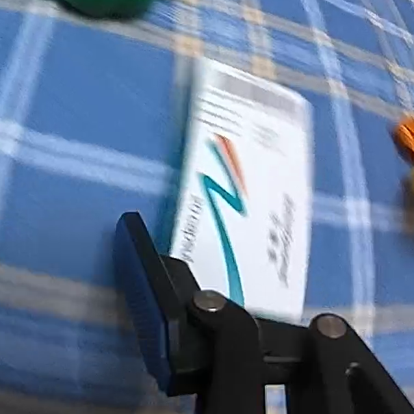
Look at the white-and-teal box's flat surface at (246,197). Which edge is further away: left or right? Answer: The right edge
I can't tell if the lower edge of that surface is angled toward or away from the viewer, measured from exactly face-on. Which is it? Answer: Toward the viewer
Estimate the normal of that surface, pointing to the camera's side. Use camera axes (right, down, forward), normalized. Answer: (0.43, -0.33, -0.84)
